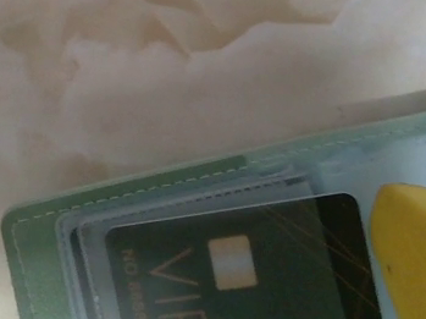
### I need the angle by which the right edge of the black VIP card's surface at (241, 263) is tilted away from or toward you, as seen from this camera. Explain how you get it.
Normal (right, down, forward): [0.08, 0.22, -0.97]
Result: away by 8°

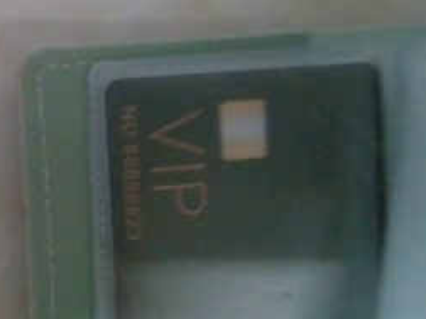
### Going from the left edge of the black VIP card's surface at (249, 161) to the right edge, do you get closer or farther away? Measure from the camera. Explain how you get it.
Normal (right, down, forward): [0.48, 0.08, -0.88]
Result: farther away

